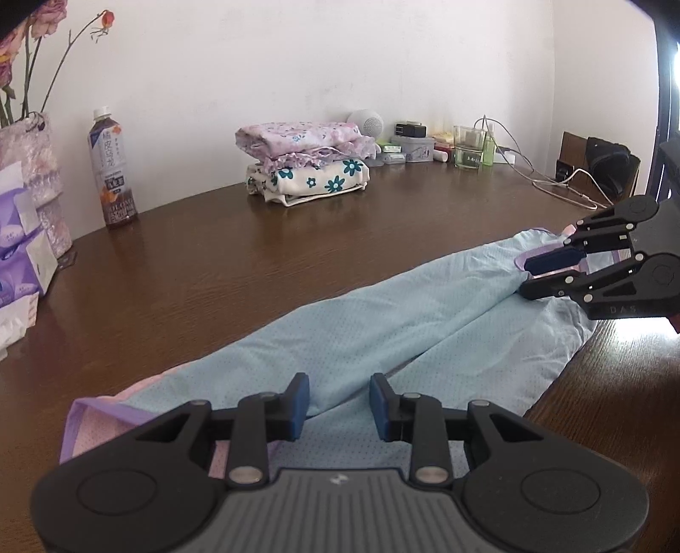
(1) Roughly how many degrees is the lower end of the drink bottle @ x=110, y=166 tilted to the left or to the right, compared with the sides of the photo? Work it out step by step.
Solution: Ends: lower x=121, y=225; upper x=103, y=107
Result: 9° to the right
